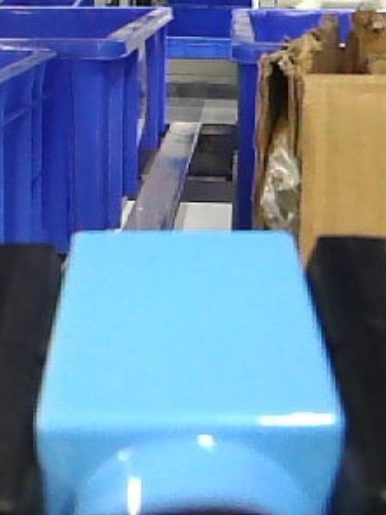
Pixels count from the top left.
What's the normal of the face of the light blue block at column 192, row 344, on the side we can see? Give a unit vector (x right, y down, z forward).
x=0.04, y=-0.85, z=-0.52

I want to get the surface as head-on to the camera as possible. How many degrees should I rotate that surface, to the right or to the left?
turn it left by 4 degrees

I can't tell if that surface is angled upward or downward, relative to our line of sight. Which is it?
up

